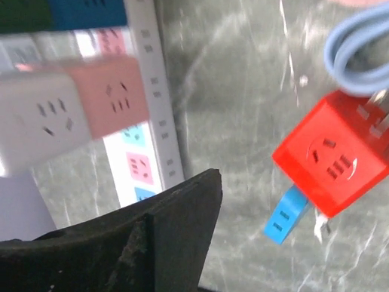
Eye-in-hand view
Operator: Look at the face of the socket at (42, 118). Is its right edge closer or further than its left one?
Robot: further
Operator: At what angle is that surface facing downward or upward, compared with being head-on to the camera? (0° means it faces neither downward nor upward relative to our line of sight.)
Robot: 4 degrees down
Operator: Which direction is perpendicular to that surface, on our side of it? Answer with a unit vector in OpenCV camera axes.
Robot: [0.78, 0.10, -0.62]
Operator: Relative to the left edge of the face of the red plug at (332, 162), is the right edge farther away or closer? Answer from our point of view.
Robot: closer
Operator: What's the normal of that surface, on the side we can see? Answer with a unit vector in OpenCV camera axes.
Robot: [-0.66, 0.33, -0.68]
